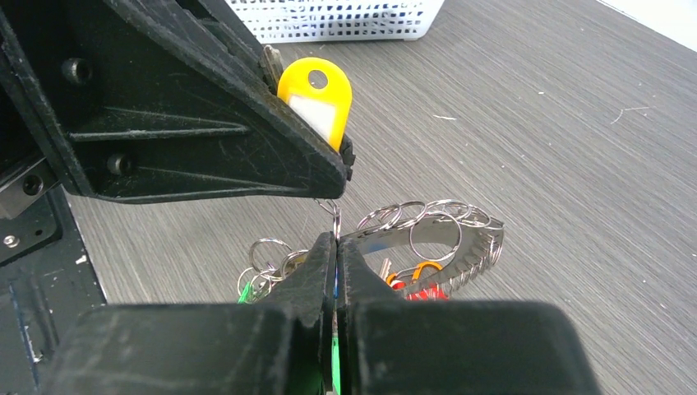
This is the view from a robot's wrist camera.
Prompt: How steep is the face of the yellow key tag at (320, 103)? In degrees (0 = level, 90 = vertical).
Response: 69 degrees.

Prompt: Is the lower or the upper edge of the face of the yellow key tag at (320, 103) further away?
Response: Lower.

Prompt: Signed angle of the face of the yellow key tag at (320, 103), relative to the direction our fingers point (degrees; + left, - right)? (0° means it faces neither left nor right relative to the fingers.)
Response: 8

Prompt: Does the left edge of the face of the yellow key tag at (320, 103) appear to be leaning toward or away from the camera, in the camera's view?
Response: Away.

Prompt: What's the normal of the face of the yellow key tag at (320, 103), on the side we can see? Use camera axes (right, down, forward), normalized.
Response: x=-0.12, y=0.61, z=-0.78

